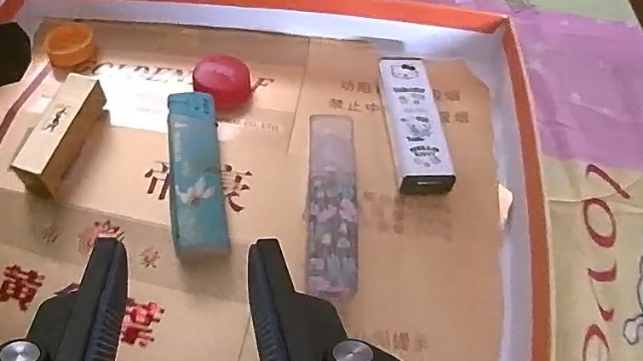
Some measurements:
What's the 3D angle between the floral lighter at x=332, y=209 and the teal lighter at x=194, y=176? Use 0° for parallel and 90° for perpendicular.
10 degrees
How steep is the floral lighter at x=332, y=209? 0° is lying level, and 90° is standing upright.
5 degrees
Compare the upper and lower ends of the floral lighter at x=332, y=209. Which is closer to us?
The lower end
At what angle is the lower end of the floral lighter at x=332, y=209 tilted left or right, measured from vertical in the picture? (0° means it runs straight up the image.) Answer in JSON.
{"direction": "none", "degrees": 0}
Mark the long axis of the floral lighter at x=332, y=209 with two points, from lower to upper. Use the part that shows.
x=330, y=305 and x=330, y=113
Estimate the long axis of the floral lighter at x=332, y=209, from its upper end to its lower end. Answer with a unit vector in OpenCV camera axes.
x=0.00, y=0.87, z=-0.49
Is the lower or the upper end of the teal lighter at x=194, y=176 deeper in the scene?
The upper end
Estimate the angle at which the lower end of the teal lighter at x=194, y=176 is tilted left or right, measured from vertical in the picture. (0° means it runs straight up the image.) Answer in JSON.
{"direction": "right", "degrees": 2}
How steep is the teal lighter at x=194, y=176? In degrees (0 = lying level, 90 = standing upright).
4 degrees
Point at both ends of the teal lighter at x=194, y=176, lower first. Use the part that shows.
x=198, y=260 and x=190, y=91
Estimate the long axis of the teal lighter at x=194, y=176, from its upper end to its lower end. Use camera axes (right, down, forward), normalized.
x=0.17, y=0.85, z=-0.49
